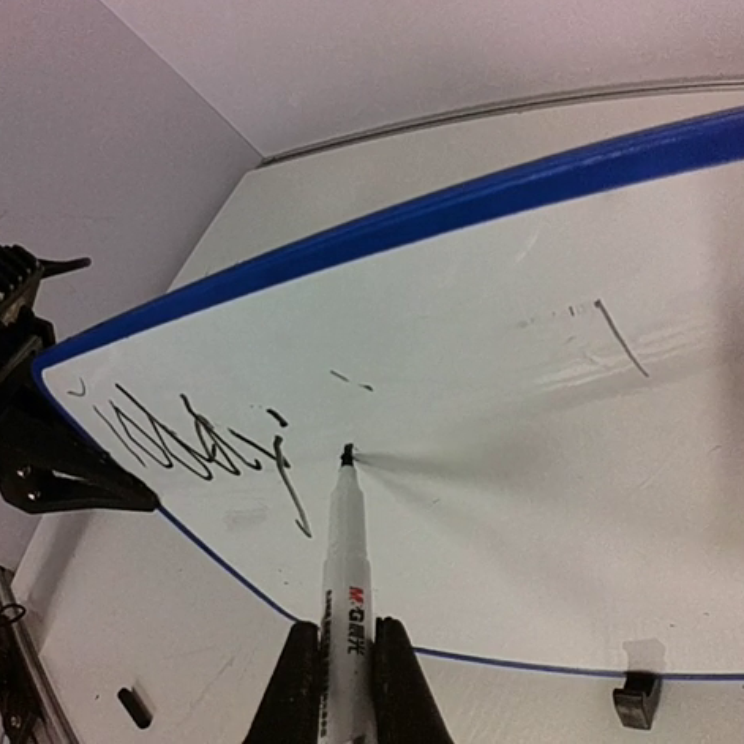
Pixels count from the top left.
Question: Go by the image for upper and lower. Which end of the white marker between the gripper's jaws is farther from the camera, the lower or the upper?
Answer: Upper.

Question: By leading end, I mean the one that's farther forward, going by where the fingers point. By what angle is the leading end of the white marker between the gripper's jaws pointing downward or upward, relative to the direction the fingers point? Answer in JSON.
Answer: {"direction": "down", "degrees": 3}

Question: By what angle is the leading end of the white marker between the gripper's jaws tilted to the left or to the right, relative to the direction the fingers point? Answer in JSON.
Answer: {"direction": "none", "degrees": 0}

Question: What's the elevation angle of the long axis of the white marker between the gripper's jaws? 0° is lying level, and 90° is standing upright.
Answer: 23°.

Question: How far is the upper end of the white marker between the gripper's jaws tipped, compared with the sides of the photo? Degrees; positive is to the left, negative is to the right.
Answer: 0

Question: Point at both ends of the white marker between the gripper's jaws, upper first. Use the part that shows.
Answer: x=348, y=444 and x=345, y=743

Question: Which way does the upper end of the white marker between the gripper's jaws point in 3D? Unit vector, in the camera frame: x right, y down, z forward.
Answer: [-0.04, -0.40, 0.92]

